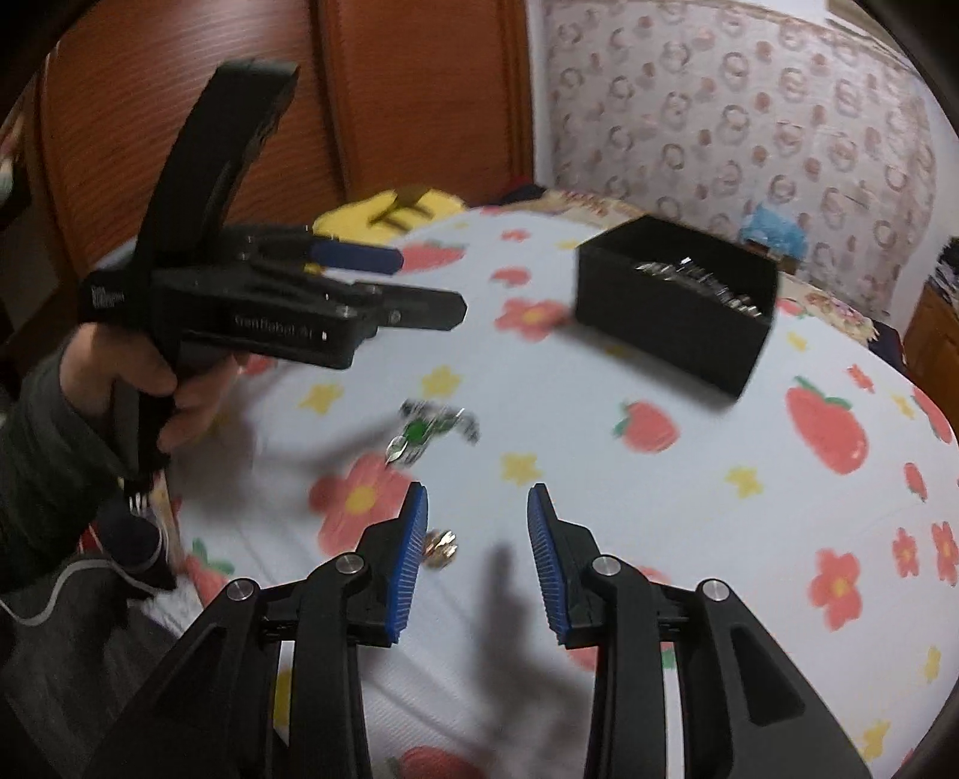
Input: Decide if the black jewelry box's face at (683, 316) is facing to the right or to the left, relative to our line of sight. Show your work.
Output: Normal (right, down, forward): (-0.68, 0.55, -0.48)
Result: left
